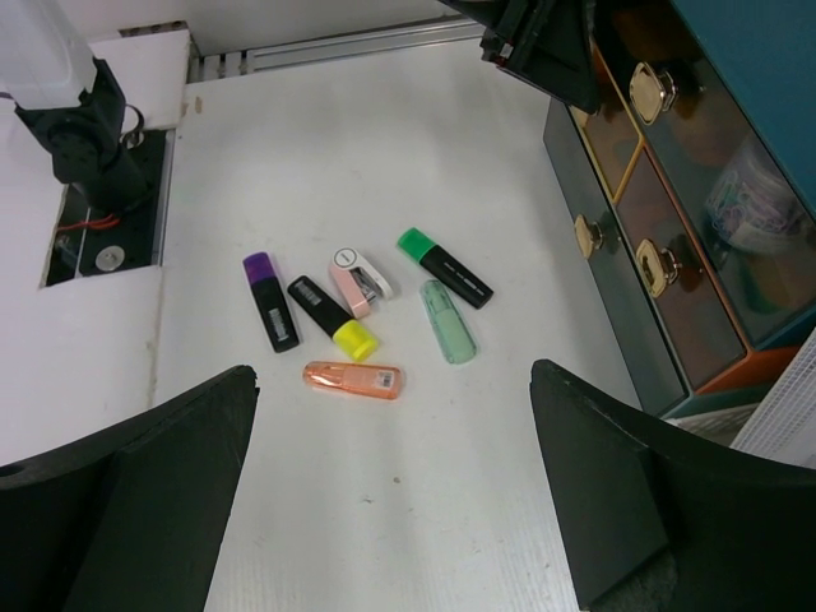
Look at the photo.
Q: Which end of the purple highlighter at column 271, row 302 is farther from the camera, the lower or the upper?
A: the upper end
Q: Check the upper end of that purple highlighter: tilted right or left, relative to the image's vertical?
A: left
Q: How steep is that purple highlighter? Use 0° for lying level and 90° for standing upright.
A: 3 degrees
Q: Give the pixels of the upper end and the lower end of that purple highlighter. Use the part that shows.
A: column 253, row 254 and column 288, row 349
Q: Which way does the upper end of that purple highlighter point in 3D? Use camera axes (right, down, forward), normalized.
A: x=-0.42, y=-0.81, z=0.42
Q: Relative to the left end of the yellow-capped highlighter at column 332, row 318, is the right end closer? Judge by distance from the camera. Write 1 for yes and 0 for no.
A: 1
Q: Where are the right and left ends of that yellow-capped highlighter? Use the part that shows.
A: column 370, row 355 and column 294, row 280
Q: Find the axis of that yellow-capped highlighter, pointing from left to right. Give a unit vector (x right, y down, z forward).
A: x=0.68, y=0.60, z=-0.41
